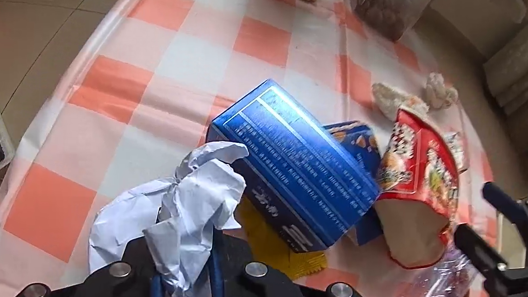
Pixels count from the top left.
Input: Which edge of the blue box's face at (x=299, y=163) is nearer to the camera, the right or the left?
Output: The left edge.
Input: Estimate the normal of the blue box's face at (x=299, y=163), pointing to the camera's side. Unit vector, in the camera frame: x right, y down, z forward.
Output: (0.22, -0.36, -0.91)
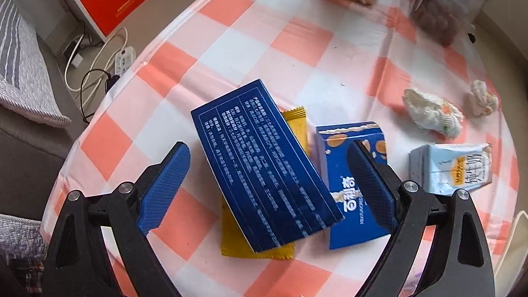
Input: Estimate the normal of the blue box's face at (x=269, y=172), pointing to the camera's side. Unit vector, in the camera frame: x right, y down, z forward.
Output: (-0.14, -0.22, -0.97)
